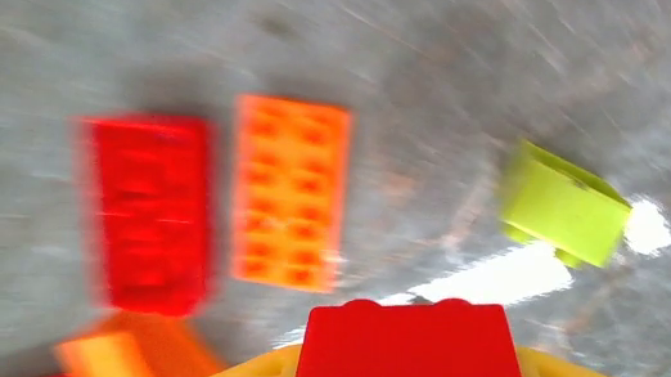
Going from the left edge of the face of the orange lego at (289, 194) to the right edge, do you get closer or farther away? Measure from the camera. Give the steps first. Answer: Normal (right, down, forward): x=-0.24, y=0.28, z=-0.93
Result: Closer.
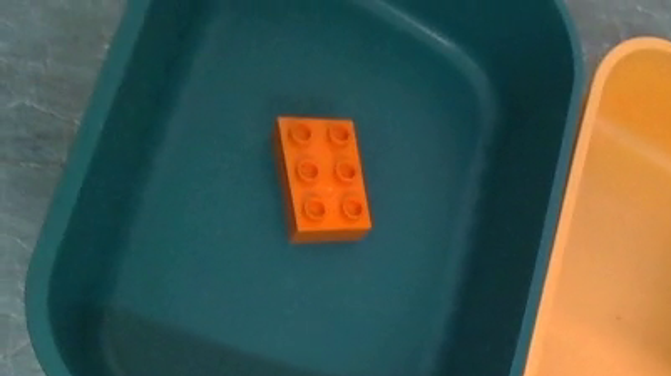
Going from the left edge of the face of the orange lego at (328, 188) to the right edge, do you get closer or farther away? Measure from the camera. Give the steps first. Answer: Normal (right, down, forward): x=0.22, y=-0.34, z=-0.92
Result: Farther away.
